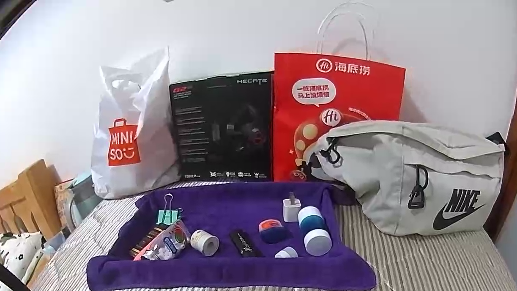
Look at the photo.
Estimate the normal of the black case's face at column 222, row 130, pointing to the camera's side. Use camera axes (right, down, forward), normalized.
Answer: [-0.23, 0.28, -0.93]
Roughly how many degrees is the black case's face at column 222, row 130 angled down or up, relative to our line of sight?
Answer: 15° down
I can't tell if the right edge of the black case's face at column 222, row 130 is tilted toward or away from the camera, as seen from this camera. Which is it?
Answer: Toward
